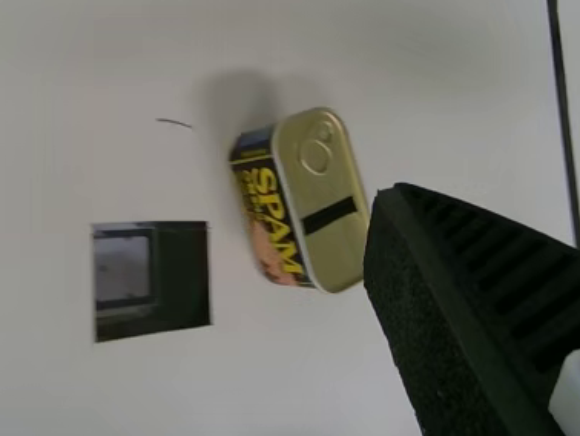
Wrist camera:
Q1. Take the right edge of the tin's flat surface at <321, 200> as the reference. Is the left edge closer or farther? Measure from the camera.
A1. closer

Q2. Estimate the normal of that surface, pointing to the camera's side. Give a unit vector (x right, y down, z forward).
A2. [0.55, 0.02, -0.84]

